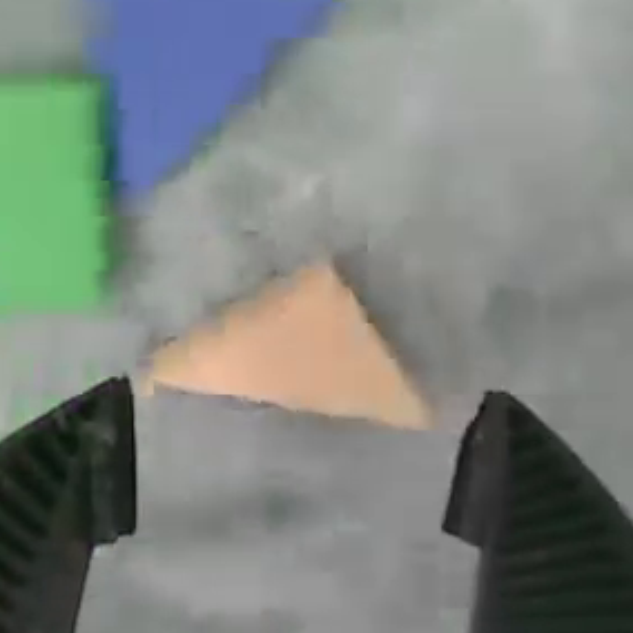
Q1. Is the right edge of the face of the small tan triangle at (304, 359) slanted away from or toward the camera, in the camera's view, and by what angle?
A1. 11 degrees away

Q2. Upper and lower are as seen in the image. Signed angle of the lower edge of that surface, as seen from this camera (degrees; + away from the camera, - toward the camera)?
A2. 28

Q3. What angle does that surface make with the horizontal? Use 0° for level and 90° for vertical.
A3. 2 degrees

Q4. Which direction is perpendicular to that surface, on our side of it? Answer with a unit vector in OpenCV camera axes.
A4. [0.19, 0.42, -0.89]

